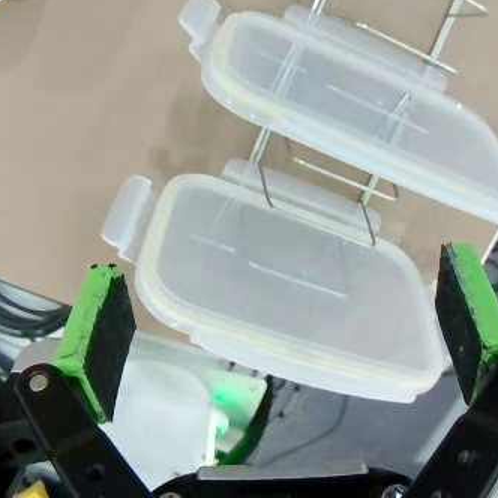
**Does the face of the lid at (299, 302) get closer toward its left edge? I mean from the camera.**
yes

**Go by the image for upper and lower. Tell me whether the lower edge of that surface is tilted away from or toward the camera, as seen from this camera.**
toward

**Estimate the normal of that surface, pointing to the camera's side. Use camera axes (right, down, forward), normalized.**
(0.35, -0.74, -0.57)

